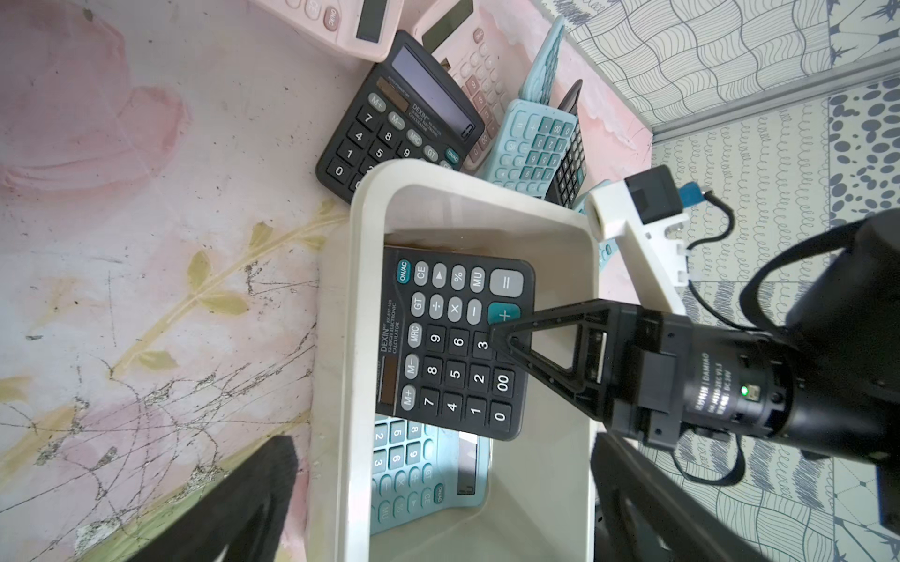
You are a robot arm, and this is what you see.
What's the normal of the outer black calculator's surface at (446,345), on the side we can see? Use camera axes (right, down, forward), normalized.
[-0.16, -0.03, -0.99]
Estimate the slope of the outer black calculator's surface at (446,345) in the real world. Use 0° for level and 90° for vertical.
48 deg
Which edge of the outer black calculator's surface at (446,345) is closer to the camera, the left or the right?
The right edge
